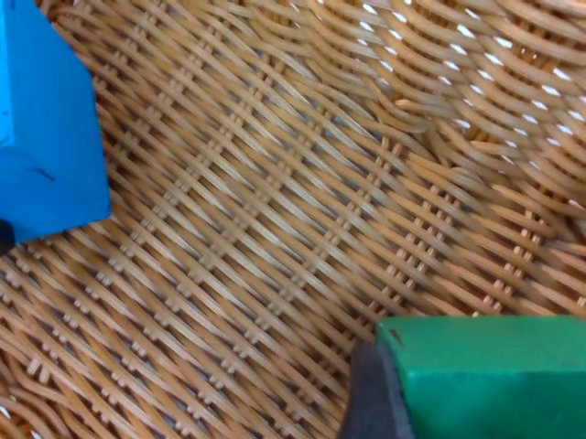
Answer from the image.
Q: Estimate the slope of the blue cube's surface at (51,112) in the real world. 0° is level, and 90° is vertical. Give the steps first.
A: Normal (right, down, forward): (0.96, -0.25, -0.10)
Up: (-0.14, -0.23, -0.96)
Result: 89°
